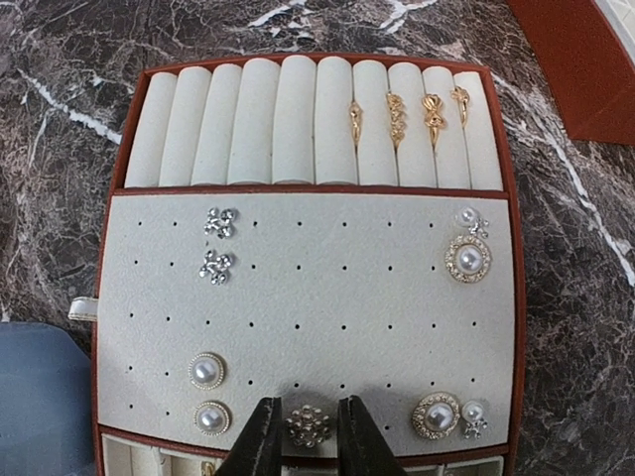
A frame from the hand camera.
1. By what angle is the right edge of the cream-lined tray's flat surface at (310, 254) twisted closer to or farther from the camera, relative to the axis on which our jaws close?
Closer by 2°
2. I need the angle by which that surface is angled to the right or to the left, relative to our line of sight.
Left by 2°
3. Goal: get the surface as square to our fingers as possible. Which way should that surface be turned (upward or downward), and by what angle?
Turn it down by 39°
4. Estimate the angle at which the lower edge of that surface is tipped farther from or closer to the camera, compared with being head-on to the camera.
Closer by 11°
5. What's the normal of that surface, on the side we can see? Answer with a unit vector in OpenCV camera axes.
(-0.02, -0.24, -0.97)
